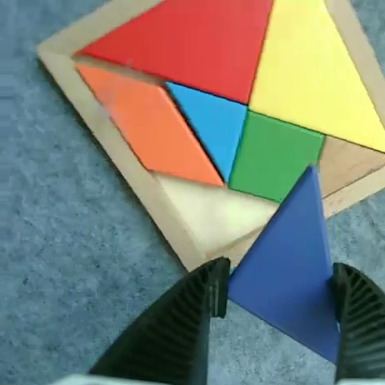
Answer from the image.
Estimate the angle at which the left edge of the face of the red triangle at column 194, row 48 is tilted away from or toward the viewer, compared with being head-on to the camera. Away by 7°
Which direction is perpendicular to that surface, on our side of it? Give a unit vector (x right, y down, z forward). x=-0.13, y=0.18, z=-0.98
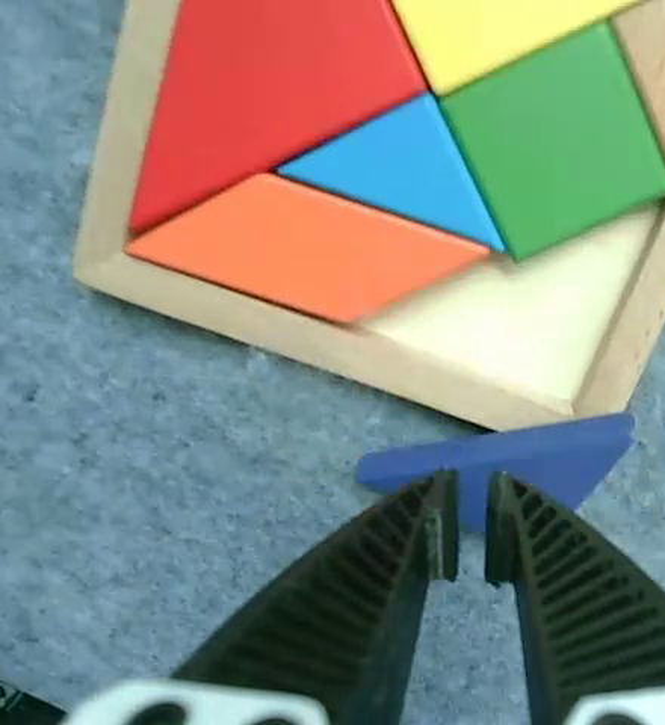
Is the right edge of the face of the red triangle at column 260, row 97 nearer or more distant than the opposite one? Nearer
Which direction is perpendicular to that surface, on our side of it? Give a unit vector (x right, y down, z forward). x=-0.28, y=0.25, z=-0.93
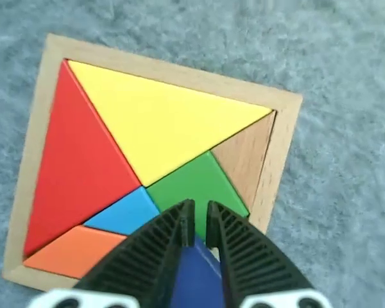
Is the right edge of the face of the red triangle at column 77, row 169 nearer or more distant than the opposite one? Nearer
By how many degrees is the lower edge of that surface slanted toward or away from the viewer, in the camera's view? Away by 5°
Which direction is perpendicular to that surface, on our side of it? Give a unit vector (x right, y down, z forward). x=-0.14, y=0.03, z=-0.99
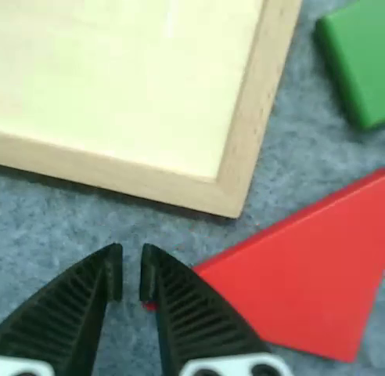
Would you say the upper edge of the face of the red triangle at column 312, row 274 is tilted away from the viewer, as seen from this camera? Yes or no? No
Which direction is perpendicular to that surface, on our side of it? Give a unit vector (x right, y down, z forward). x=0.05, y=0.15, z=-0.99
